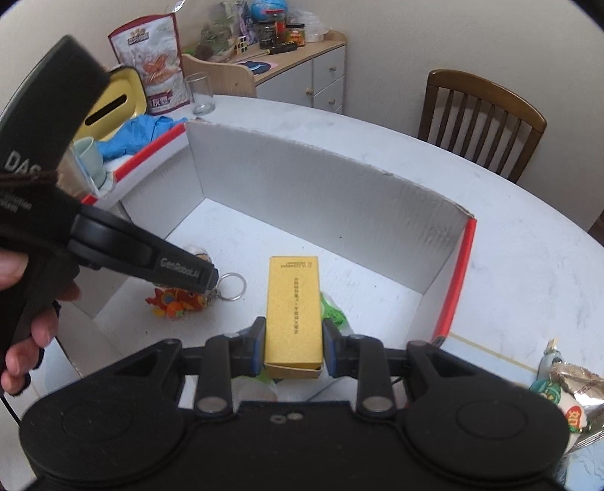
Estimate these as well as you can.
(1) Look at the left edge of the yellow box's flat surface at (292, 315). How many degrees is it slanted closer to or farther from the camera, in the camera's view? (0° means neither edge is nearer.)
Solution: farther from the camera by 4 deg
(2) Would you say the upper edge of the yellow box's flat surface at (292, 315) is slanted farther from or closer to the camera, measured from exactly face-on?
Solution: farther from the camera
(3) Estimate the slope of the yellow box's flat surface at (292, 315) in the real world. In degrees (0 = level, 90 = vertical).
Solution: 3 deg
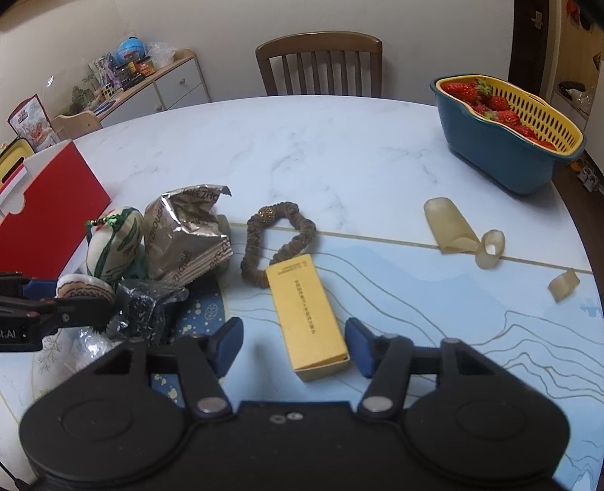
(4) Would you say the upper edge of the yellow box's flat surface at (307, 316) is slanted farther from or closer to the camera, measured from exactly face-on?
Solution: farther from the camera
